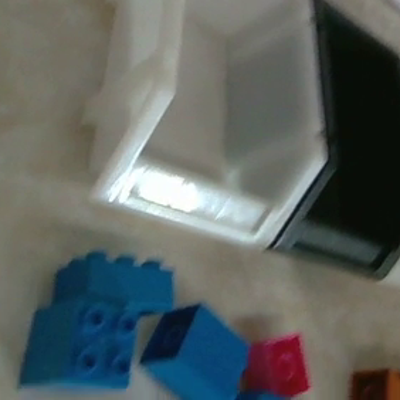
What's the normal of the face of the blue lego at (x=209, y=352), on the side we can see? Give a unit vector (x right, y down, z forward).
x=0.64, y=-0.27, z=-0.72
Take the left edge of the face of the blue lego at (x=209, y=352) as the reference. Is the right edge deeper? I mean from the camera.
yes
